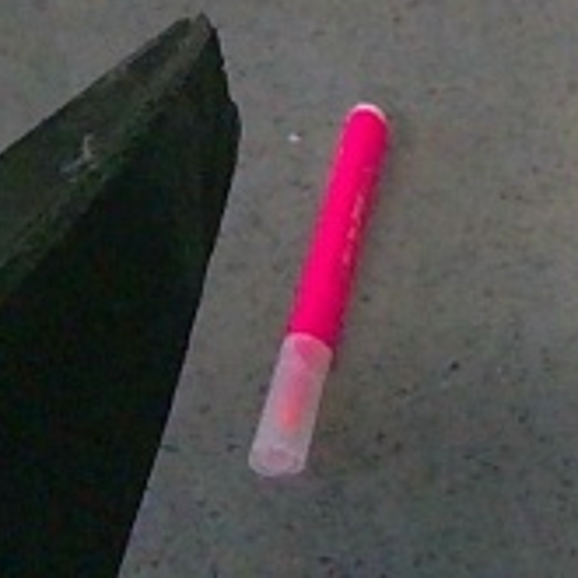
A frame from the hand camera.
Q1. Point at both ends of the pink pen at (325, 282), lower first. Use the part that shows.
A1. (272, 476) and (374, 106)

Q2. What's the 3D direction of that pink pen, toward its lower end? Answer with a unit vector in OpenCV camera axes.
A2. x=-0.22, y=0.80, z=-0.57

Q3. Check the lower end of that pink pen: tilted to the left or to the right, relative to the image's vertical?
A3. Left.

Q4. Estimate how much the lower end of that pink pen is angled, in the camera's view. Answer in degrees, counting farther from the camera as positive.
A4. -35

